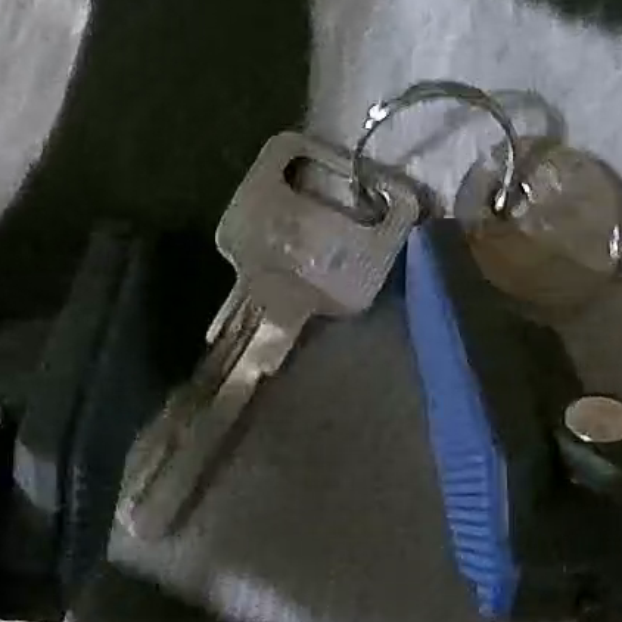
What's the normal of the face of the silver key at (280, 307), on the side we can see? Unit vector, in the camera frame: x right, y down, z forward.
x=-0.01, y=-0.08, z=-1.00

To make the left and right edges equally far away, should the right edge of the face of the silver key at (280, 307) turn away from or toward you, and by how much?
Turn it 2 deg away from me.

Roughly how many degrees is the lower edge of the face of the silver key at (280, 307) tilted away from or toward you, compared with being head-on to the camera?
5 deg toward.

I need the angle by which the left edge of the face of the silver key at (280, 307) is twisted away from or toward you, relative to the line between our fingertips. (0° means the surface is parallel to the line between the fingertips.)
2 deg away.

